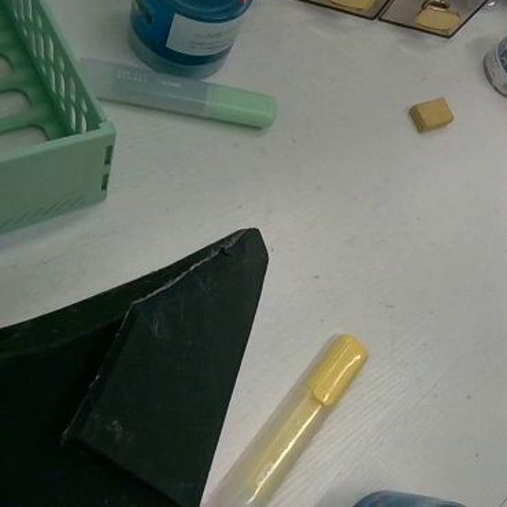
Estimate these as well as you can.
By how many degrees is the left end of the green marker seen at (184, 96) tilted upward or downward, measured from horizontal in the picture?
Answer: upward by 11°
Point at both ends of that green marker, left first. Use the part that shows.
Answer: (79, 75) and (275, 114)
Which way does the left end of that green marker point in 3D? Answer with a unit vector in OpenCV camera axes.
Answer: [-0.98, -0.11, -0.18]
